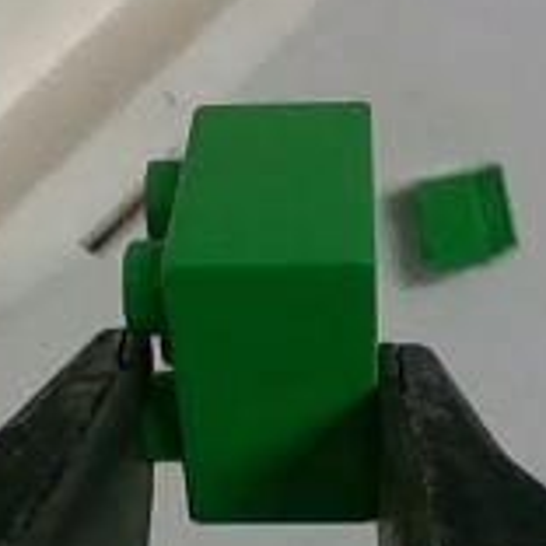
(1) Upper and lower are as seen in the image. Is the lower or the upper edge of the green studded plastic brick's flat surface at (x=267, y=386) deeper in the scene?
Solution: Lower.
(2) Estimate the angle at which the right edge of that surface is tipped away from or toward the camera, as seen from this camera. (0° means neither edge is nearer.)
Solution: Away by 2 degrees.
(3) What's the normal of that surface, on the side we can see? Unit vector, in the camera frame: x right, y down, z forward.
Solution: (0.03, 0.55, -0.84)
